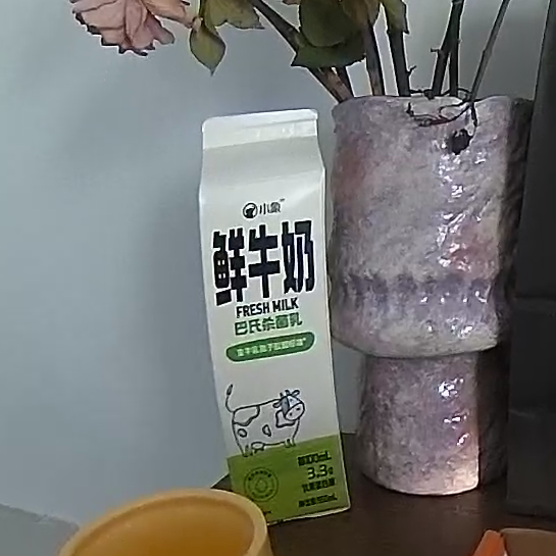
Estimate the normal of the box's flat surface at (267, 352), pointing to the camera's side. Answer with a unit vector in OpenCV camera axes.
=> [0.07, 0.14, -0.99]
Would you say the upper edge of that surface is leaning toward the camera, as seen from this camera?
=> Yes
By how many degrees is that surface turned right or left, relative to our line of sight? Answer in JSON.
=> {"direction": "right", "degrees": 4}
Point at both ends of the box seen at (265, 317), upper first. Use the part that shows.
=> (257, 111) and (296, 521)
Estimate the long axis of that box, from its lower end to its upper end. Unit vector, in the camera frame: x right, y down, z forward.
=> [-0.11, -0.99, -0.12]
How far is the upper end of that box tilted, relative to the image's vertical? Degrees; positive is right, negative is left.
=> -5
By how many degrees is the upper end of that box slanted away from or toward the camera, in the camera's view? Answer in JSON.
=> {"direction": "toward", "degrees": 10}
